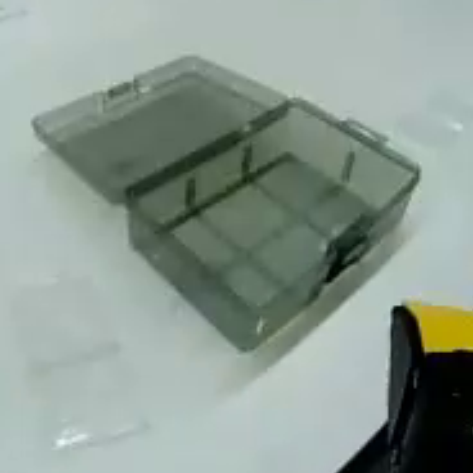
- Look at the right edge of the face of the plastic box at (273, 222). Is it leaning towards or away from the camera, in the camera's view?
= away
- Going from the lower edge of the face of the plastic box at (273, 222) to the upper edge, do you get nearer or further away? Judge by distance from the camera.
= further away
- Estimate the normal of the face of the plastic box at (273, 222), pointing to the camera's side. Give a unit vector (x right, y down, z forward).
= (0.10, -0.66, -0.74)
